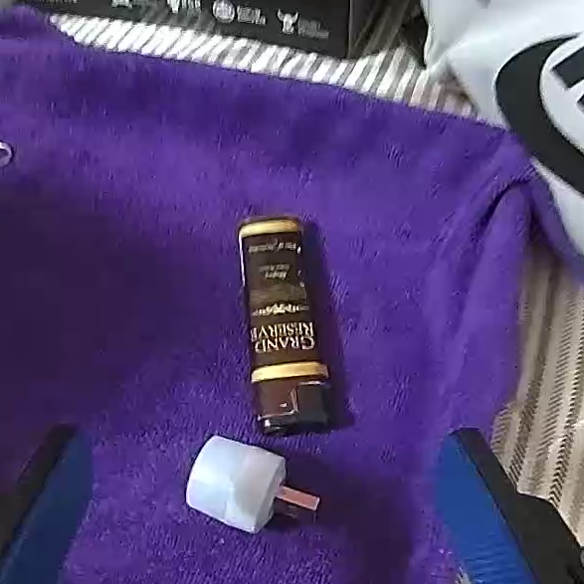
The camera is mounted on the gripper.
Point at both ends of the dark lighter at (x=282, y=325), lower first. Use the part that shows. (x=299, y=434) and (x=264, y=216)
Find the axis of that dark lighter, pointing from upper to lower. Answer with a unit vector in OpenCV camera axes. (0.15, 0.84, -0.53)
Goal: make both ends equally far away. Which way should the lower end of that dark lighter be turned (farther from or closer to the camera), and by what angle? turn it farther from the camera by 30 degrees
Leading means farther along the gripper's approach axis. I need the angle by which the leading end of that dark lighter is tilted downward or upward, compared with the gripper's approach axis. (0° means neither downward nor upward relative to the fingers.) upward by 41 degrees
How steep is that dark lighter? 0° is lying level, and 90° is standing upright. 0 degrees
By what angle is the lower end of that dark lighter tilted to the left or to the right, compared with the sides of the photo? to the right by 9 degrees
